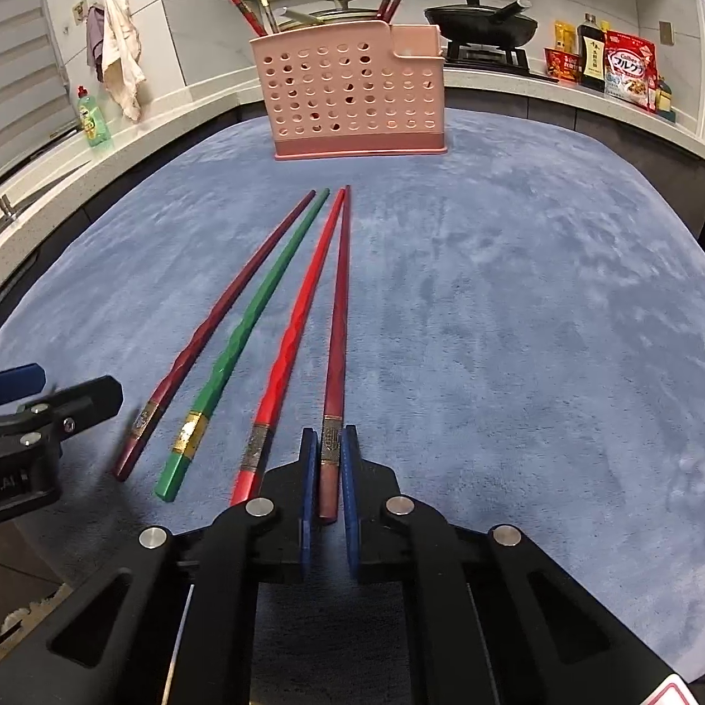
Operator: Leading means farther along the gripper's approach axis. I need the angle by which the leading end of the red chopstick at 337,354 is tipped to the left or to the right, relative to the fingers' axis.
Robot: 5 deg right
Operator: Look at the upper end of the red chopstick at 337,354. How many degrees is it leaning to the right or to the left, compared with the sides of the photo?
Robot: 4 deg right
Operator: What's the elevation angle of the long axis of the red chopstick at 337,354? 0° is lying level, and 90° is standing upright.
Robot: 1 deg
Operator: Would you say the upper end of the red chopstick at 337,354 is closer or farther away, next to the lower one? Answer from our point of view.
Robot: Farther away
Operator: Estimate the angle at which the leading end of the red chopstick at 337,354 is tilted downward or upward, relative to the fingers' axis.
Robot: 36 deg up
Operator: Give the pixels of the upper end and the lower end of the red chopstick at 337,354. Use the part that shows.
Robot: 348,185 and 324,523
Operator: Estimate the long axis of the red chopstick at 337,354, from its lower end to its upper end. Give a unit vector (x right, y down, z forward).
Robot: (0.03, -0.77, 0.63)
